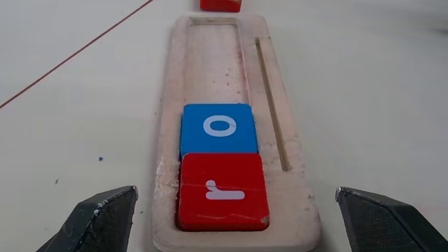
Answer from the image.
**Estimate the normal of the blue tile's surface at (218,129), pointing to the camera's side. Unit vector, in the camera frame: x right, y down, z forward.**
[0.06, -0.74, -0.67]

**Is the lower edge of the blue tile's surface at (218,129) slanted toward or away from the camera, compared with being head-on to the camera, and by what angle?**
Toward by 47°

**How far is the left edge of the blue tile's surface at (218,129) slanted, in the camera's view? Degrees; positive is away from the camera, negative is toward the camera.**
-4

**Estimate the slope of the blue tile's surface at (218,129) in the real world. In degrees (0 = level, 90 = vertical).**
1°

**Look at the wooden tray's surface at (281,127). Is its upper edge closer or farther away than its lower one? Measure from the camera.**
Farther away

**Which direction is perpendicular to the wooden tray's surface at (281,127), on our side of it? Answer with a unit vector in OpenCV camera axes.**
[0.06, -0.74, -0.67]

